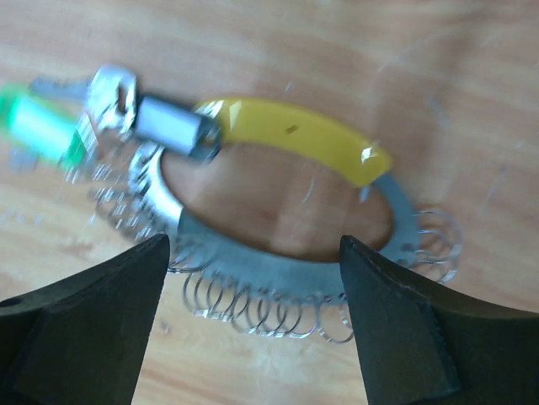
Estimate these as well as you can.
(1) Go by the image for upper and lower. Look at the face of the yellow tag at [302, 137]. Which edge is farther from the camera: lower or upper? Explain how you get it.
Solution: Normal (right, down, forward): x=-0.16, y=0.39, z=-0.91
Result: Lower.
